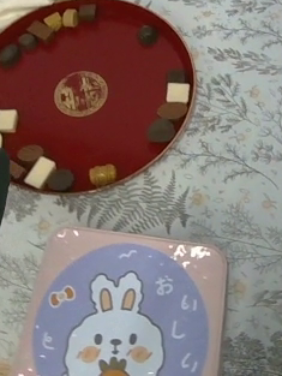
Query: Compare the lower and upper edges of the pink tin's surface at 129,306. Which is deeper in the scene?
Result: Upper
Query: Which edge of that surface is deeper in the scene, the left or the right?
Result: Left
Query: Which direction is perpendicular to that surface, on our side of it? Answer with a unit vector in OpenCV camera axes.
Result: (-0.12, -0.37, -0.92)
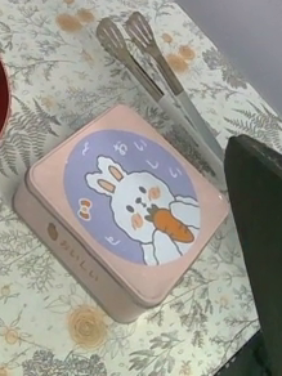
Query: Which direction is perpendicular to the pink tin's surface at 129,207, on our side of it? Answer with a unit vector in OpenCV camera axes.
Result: (0.45, -0.48, -0.75)
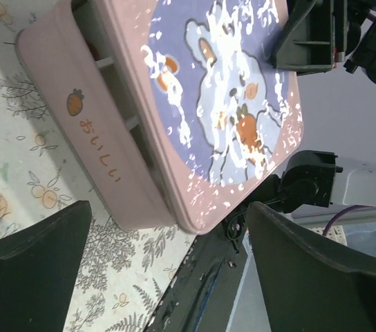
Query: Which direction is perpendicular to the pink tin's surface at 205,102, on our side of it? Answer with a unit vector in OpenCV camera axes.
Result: (0.70, 0.09, -0.71)
